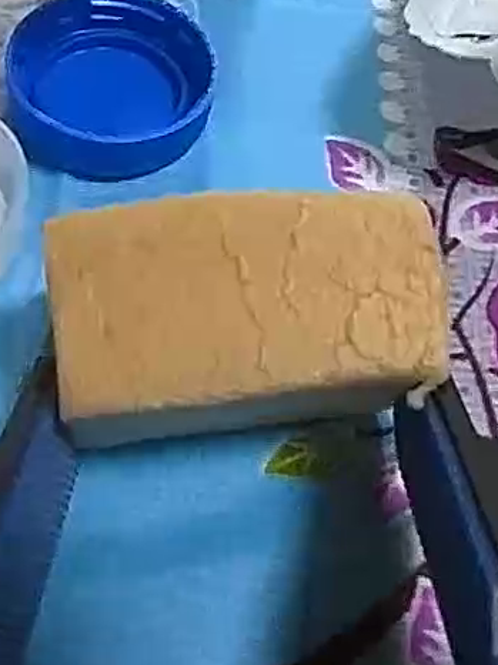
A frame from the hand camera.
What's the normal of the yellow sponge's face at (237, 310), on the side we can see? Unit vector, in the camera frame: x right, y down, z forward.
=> (0.01, -0.21, -0.98)
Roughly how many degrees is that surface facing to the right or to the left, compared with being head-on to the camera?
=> 0°
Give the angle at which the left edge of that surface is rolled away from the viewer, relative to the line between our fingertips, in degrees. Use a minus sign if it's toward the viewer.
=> 1
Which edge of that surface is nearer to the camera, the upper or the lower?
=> The lower edge
